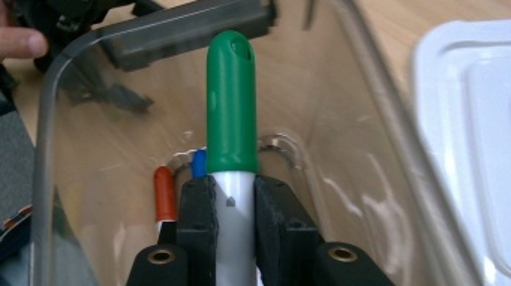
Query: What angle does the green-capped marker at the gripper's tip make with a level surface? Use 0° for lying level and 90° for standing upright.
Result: 10 deg
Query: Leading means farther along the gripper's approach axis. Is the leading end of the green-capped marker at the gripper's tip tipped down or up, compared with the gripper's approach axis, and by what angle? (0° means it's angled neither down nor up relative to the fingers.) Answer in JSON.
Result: {"direction": "up", "degrees": 63}
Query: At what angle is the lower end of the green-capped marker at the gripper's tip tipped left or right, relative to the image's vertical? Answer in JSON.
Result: {"direction": "right", "degrees": 1}
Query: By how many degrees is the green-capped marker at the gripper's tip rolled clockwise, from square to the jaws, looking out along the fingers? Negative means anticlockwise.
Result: -1
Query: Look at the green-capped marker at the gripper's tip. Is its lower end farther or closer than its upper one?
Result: Closer
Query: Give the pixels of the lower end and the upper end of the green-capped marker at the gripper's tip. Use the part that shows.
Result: <232, 173> and <229, 30>
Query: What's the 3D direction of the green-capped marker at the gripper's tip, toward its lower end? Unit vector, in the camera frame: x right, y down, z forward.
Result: (0.04, 0.96, -0.26)
